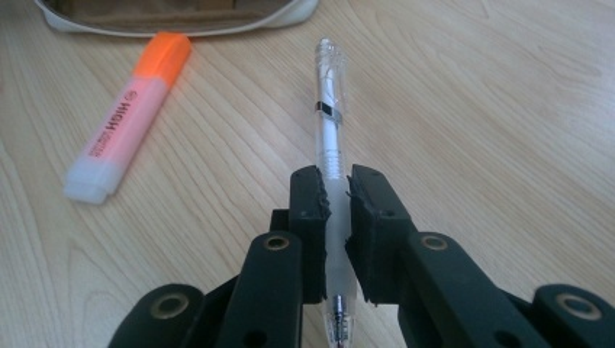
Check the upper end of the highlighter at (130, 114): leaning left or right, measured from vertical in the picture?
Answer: right
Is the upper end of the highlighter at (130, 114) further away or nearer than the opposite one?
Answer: further away
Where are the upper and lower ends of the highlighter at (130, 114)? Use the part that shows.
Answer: (178, 30) and (81, 202)
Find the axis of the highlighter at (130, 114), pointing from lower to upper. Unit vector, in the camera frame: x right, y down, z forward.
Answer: (0.20, -0.88, 0.44)
